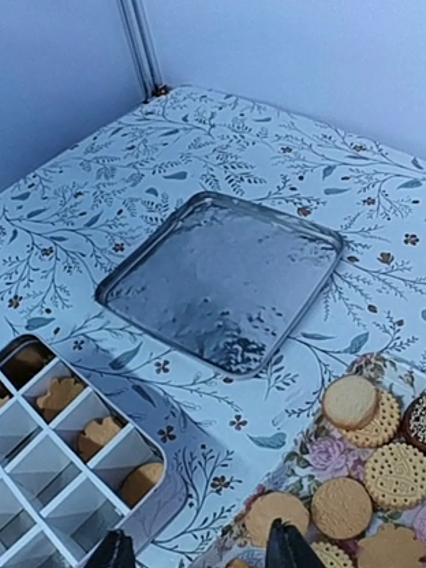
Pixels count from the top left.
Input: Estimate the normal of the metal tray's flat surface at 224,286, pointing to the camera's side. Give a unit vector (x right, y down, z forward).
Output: x=-0.16, y=-0.67, z=-0.72
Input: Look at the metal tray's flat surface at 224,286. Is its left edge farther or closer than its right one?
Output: Farther.
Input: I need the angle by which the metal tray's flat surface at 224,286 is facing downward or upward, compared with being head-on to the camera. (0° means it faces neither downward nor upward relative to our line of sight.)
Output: 43° upward.
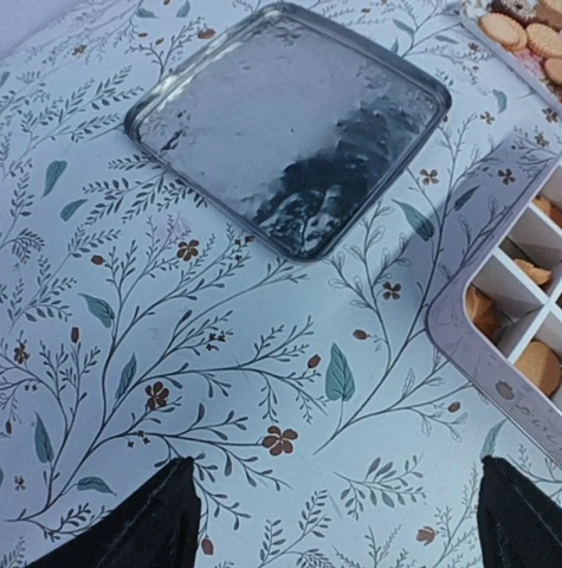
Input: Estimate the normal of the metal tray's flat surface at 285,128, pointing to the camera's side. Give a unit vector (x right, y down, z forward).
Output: x=-0.05, y=-0.26, z=-0.96
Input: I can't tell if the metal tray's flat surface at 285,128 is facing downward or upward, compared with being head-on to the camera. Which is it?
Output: Upward.
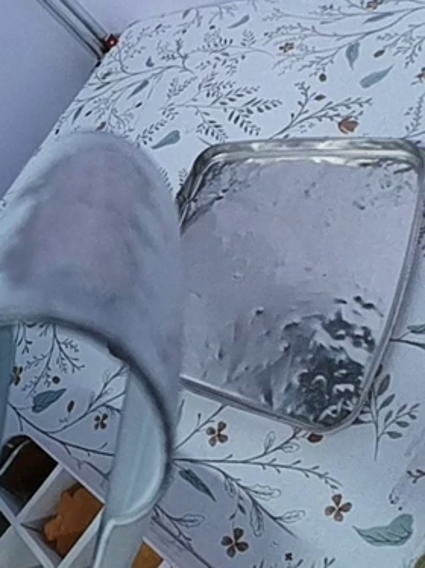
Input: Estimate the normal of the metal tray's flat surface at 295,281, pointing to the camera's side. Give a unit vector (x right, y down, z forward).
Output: x=-0.44, y=-0.53, z=-0.72
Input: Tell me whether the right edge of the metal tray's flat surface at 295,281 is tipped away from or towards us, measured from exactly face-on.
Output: Towards us.
